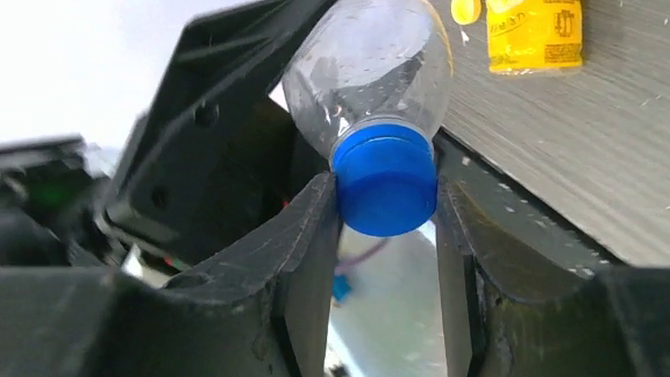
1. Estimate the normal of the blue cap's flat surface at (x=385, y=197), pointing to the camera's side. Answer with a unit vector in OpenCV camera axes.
[-0.06, 0.58, -0.82]
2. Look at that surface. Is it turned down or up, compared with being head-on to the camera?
Down
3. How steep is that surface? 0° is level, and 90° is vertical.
60 degrees
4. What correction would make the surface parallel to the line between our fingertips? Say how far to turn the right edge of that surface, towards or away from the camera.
Turn it 3 degrees towards the camera
